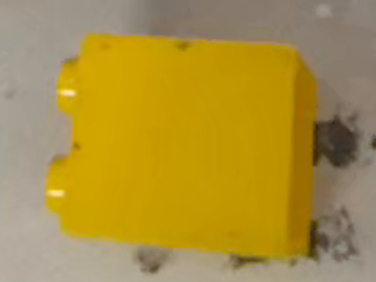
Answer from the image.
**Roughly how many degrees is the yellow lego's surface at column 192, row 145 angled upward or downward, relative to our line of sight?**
4° upward

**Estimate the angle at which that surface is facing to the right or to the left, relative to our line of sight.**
12° to the left

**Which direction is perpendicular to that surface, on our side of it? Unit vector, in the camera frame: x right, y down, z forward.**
[-0.20, -0.08, -0.98]

